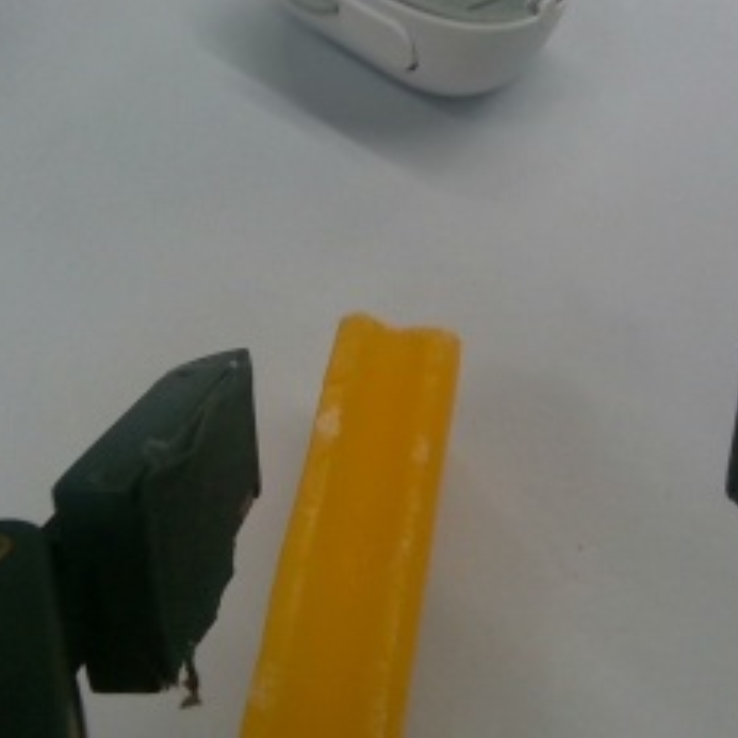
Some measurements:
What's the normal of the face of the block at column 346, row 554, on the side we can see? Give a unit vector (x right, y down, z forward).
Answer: [-0.01, -0.42, -0.91]
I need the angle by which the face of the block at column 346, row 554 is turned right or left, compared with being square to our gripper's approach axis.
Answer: Right by 6°
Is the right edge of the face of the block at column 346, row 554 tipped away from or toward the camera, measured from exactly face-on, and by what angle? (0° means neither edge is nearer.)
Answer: Toward the camera by 2°
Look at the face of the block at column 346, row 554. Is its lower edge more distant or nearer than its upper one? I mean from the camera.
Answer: Nearer
